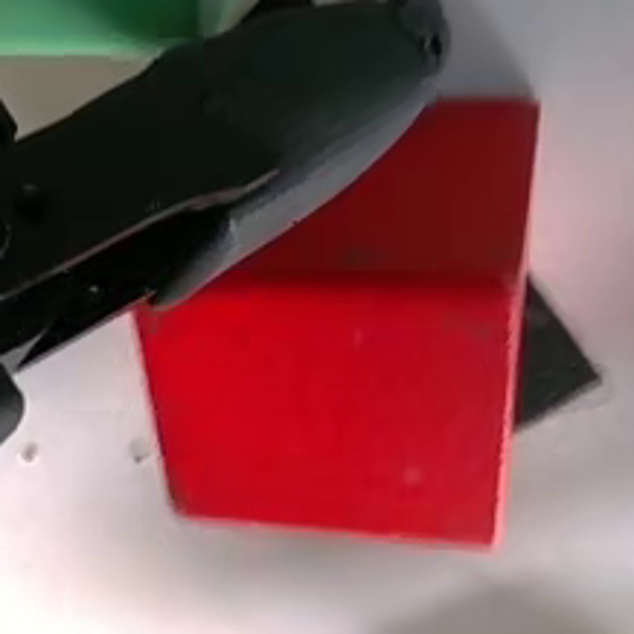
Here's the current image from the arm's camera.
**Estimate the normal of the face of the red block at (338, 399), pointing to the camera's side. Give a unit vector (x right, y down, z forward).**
x=-0.17, y=0.55, z=-0.82

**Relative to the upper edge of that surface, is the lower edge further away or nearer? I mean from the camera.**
Further away

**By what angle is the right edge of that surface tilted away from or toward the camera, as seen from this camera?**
Toward by 11 deg

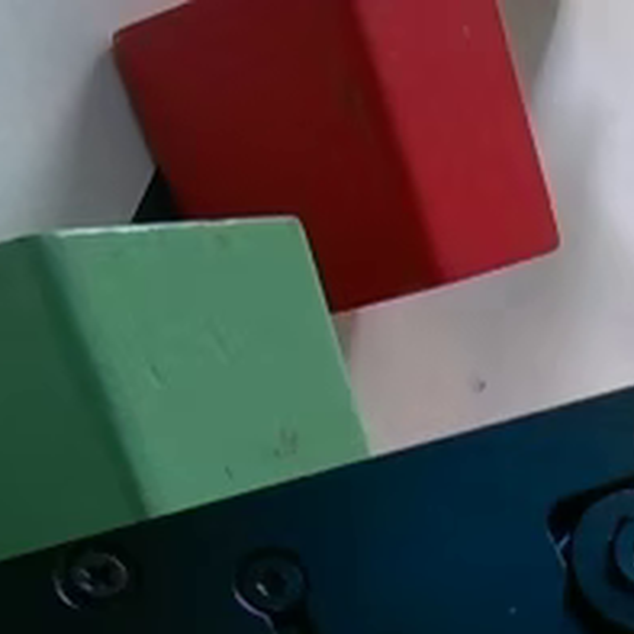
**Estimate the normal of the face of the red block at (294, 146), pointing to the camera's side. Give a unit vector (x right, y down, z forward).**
x=-0.59, y=0.20, z=-0.78

